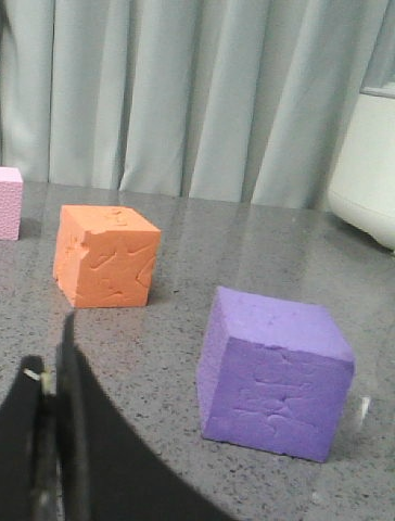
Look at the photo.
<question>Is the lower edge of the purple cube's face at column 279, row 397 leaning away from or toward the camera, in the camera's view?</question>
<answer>away from the camera</answer>
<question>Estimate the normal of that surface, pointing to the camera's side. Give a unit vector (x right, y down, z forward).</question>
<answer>(0.06, 0.33, -0.94)</answer>
